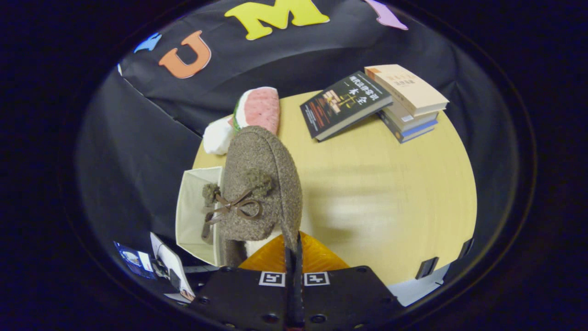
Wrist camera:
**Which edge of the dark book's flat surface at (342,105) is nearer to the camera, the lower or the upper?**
lower

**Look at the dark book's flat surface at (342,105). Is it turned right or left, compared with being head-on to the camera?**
left

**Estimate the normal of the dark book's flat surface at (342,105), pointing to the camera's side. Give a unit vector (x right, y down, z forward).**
[-0.68, -0.20, -0.70]

